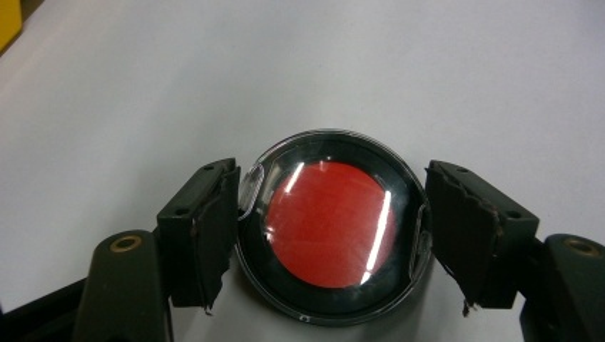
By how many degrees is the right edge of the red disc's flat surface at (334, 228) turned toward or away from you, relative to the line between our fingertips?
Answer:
3° away from me.
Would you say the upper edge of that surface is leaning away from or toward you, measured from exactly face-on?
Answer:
Away from me.
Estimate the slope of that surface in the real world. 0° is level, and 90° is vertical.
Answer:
2°.
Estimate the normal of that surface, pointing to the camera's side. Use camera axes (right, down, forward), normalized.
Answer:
x=0.05, y=-0.36, z=-0.93
